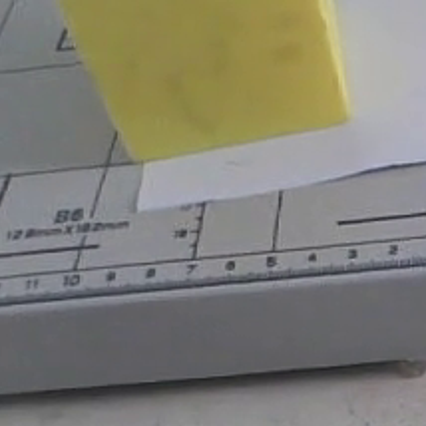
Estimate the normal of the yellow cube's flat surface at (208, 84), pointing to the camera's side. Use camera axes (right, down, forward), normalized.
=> x=0.00, y=0.66, z=-0.75
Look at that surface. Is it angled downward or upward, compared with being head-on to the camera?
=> Down
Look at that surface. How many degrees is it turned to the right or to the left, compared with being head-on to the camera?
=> Left by 1 degree
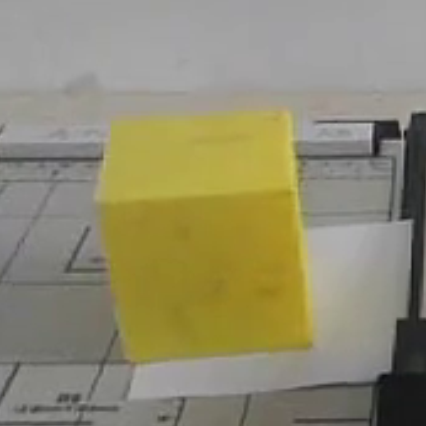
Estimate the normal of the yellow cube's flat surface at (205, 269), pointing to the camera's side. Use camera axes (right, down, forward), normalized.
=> x=-0.02, y=0.48, z=-0.88
